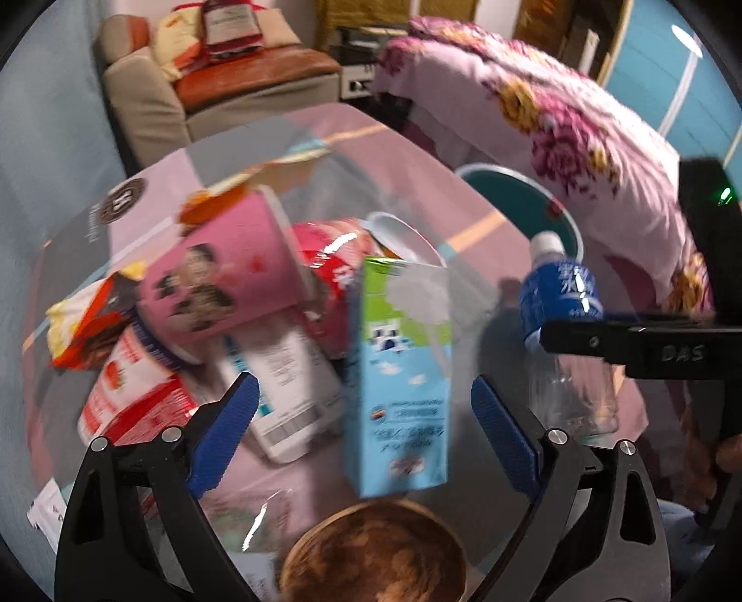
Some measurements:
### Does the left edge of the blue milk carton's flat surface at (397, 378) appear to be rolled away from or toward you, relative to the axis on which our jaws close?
toward

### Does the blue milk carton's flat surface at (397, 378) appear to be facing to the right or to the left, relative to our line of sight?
right

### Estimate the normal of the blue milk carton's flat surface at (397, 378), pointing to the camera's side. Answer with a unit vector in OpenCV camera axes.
[0.29, -0.25, -0.92]

